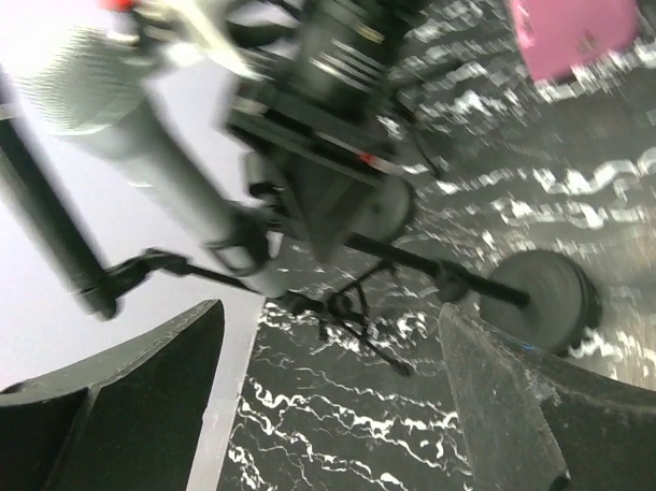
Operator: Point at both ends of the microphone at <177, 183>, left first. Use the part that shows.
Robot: <33, 44> and <287, 289>
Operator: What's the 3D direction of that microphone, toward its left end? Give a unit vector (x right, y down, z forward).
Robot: (-0.32, -0.48, -0.82)
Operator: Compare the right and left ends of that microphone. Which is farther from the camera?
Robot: right
